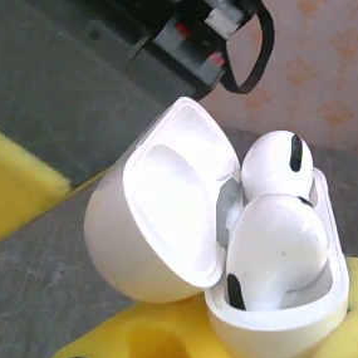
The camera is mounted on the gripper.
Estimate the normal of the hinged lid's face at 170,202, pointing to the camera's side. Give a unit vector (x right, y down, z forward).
x=0.60, y=-0.46, z=-0.65

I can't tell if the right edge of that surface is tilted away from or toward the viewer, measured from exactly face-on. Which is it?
away from the viewer

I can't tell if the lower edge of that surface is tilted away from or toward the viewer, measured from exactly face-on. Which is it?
toward the viewer

